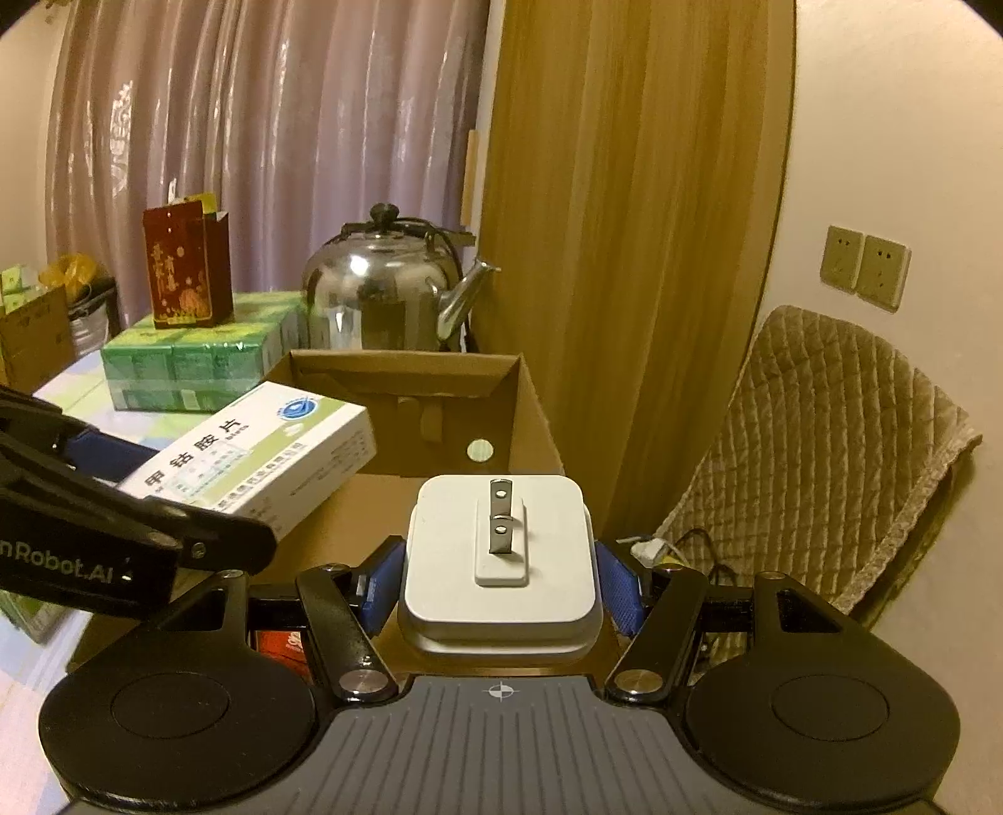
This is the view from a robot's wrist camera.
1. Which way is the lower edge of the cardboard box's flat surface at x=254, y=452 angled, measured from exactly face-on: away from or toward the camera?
Toward
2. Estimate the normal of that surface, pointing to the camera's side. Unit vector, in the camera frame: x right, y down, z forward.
[-0.03, -0.85, -0.53]
